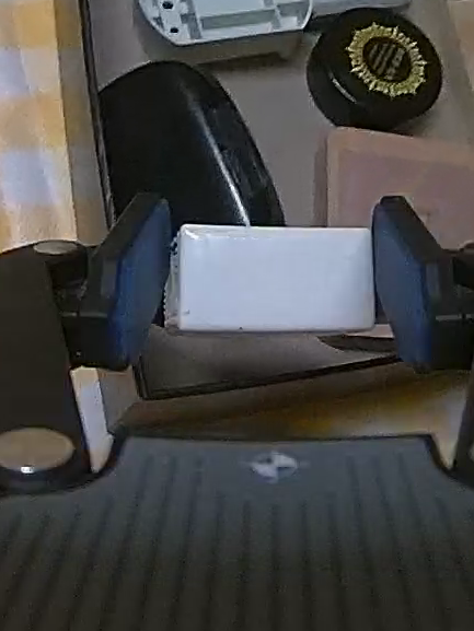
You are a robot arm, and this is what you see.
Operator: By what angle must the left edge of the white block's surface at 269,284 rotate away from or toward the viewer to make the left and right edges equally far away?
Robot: Turn it away from the viewer by 4 degrees.
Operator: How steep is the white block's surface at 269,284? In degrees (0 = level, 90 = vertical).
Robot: 21 degrees.
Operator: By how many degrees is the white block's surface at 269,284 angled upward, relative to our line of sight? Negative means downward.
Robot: -2
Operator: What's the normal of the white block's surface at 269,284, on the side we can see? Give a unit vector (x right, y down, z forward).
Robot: (0.04, 0.07, -1.00)
